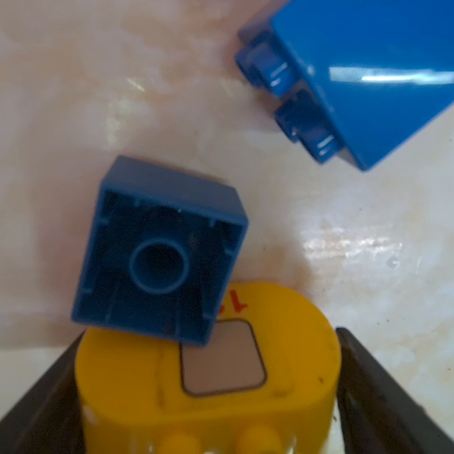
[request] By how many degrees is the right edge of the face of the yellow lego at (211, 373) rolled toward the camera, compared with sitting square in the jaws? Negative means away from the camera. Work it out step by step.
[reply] Normal (right, down, forward): x=0.06, y=-0.85, z=-0.53
Line between the fingertips: x=1.00, y=-0.01, z=0.04
Result: -2
